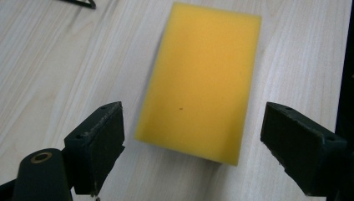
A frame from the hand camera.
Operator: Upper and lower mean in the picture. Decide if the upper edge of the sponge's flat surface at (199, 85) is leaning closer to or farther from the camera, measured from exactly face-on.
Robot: farther from the camera
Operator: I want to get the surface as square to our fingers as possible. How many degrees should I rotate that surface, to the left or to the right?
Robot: turn it to the right by 4°
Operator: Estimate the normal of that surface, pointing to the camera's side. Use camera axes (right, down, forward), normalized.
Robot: (-0.05, -0.23, -0.97)
